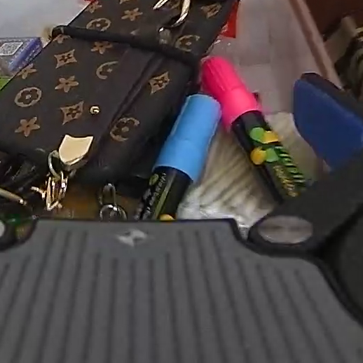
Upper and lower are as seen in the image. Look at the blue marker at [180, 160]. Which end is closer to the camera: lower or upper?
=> lower
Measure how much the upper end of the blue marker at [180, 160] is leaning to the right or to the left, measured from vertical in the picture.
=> right by 25 degrees
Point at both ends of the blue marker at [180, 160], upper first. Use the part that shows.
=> [209, 96] and [149, 224]
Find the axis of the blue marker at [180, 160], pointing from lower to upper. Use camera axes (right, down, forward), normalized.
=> [0.36, -0.82, 0.44]
